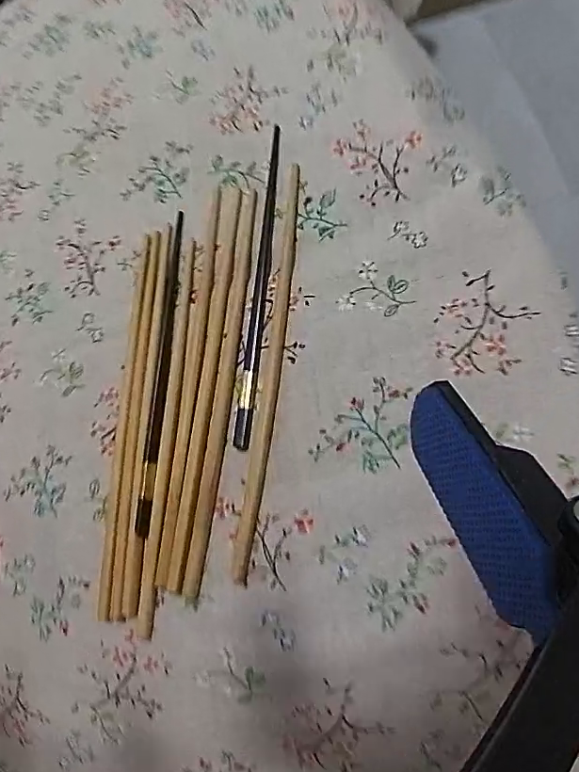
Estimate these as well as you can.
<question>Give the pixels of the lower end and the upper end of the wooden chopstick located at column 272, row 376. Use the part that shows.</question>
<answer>column 237, row 584 and column 297, row 165</answer>
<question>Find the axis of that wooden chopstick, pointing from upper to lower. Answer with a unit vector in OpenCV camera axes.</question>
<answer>[-0.13, 0.98, -0.16]</answer>
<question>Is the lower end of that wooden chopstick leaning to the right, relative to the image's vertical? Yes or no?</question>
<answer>No</answer>
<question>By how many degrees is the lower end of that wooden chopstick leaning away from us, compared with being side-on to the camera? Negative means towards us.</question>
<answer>-11</answer>
